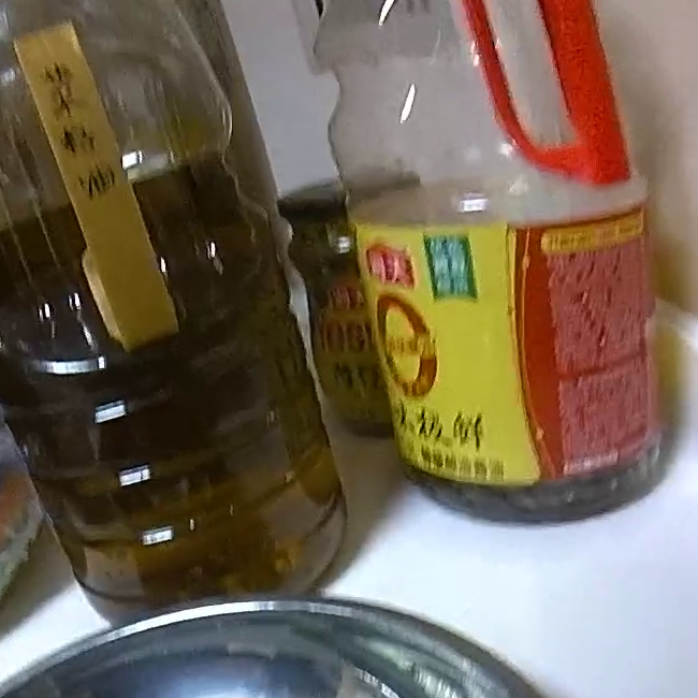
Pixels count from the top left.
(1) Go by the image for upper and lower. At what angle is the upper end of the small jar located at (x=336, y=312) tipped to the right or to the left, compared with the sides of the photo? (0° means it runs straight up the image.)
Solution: 12° left
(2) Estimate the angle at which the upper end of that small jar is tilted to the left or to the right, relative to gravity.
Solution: 2° right
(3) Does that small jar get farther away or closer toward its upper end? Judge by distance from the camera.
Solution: closer
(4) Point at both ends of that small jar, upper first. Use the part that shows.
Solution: (x=309, y=185) and (x=362, y=440)
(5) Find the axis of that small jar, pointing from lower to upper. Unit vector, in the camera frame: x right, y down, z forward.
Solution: [-0.17, -0.94, -0.31]
